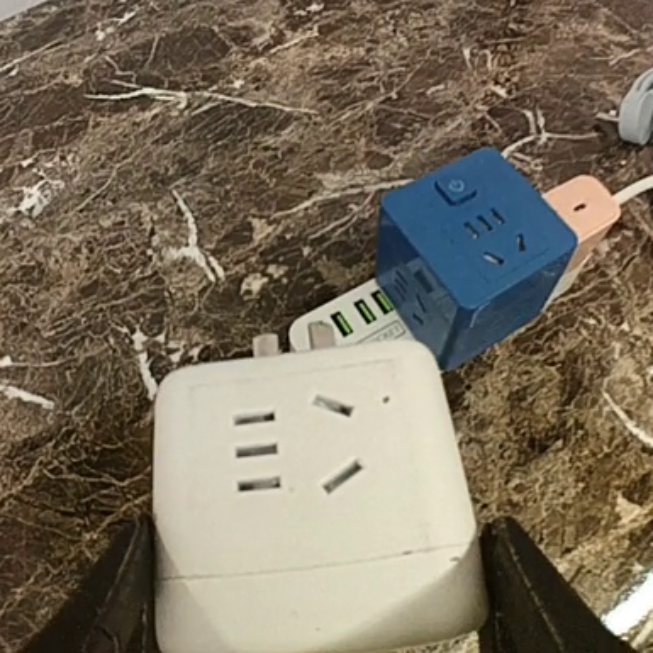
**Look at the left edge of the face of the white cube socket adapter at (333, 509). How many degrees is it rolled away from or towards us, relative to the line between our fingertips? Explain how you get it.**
Normal (right, down, forward): [-0.05, -0.54, -0.84]
Line between the fingertips: [1.00, -0.02, 0.01]
Result: 3° away.

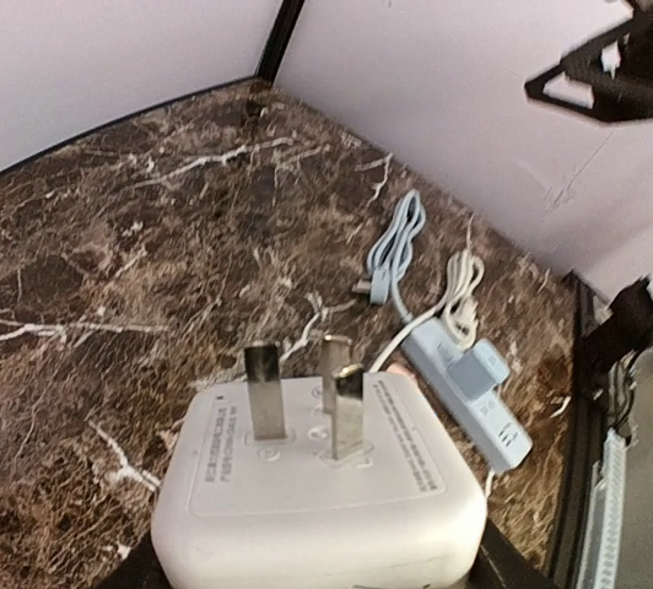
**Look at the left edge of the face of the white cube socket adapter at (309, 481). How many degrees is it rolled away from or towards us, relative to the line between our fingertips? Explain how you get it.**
Normal (right, down, forward): [-0.01, -0.95, -0.32]
Line between the fingertips: [1.00, -0.02, 0.00]
Result: 1° towards.

